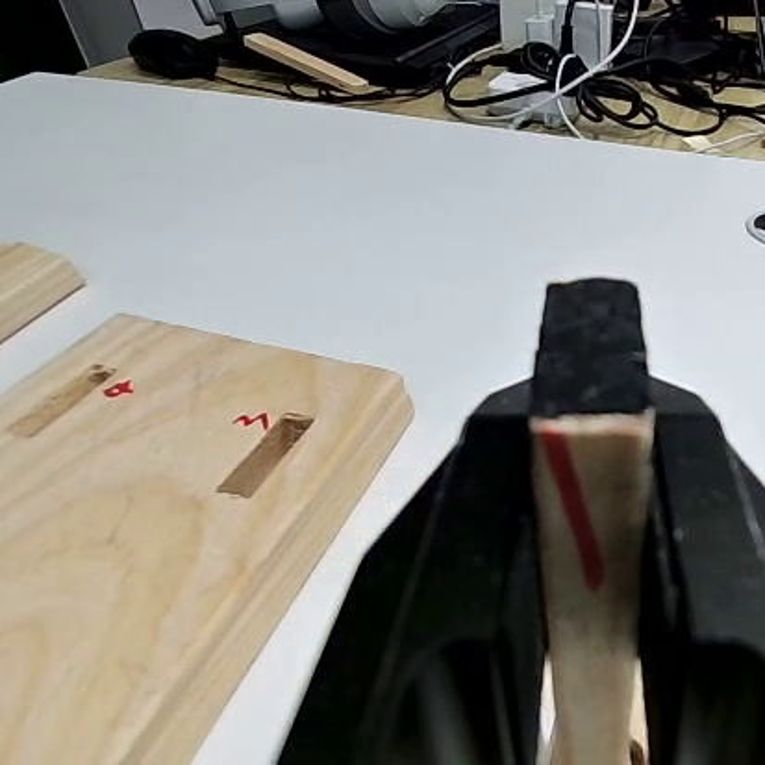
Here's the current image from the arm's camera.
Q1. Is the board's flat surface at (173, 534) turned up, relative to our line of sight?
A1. Yes

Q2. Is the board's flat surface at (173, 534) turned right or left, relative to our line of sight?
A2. Left

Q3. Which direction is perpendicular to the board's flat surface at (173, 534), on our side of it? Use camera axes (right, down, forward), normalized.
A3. [-0.18, -0.71, -0.68]

